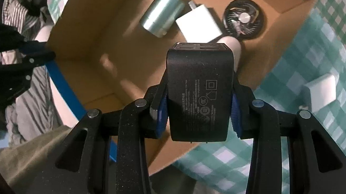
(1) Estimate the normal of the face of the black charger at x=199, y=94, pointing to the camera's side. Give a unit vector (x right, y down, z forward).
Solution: (-0.18, 0.30, -0.94)
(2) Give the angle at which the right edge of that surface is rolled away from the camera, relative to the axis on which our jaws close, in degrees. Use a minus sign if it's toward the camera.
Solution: -1
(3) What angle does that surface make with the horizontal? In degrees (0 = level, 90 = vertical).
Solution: 4 degrees.
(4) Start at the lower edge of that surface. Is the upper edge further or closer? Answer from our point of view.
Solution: Closer.
